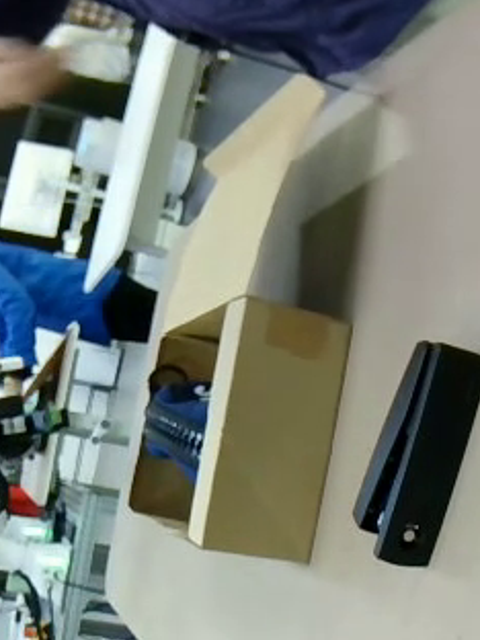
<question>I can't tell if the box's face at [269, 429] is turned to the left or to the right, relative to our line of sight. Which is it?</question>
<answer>to the right</answer>
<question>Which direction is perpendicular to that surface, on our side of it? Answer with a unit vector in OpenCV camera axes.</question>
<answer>[0.33, -0.13, -0.93]</answer>
